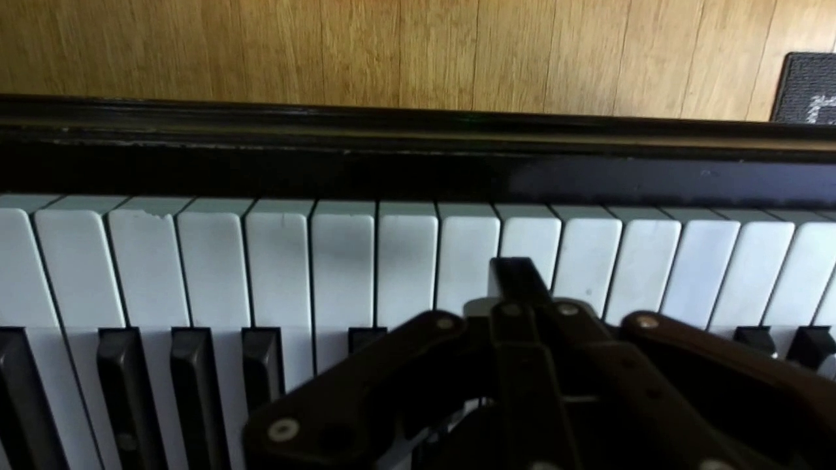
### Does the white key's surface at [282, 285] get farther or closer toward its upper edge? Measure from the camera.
Closer

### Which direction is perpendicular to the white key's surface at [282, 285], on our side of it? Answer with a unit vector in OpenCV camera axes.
[0.07, 0.37, -0.93]

